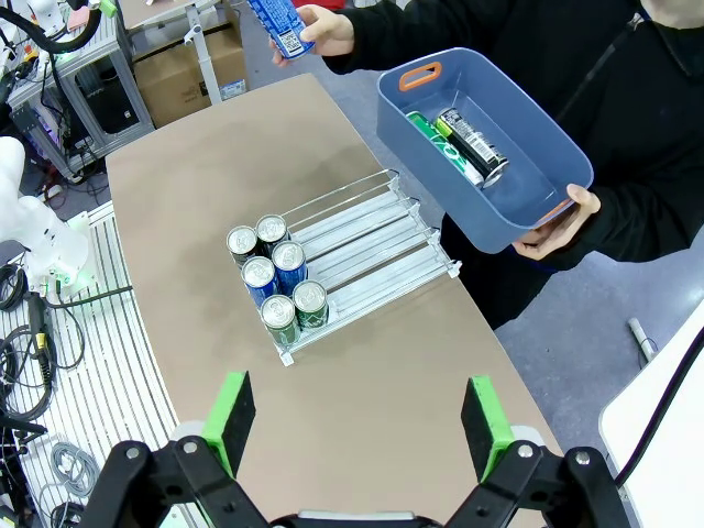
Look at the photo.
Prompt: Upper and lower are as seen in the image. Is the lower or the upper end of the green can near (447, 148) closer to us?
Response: Lower

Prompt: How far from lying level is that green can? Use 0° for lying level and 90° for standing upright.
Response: 4°

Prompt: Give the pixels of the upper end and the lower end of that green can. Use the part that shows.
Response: (410, 112) and (482, 185)

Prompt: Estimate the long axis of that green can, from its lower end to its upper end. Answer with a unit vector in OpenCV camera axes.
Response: (-0.61, -0.76, 0.22)

